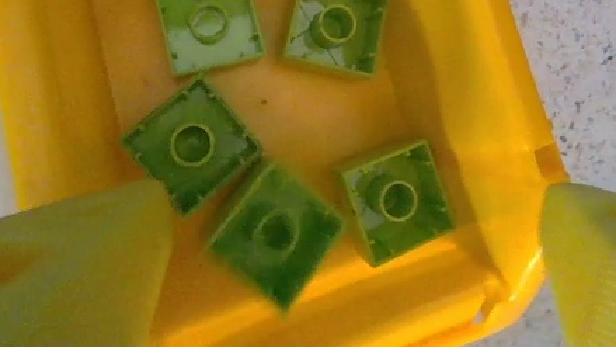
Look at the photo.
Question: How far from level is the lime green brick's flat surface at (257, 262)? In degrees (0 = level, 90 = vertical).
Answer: 11°

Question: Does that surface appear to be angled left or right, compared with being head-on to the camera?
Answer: right

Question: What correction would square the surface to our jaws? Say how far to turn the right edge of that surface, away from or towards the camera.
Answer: turn it towards the camera by 22°

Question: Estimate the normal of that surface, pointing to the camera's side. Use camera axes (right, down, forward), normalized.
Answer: (0.30, -0.08, -0.95)

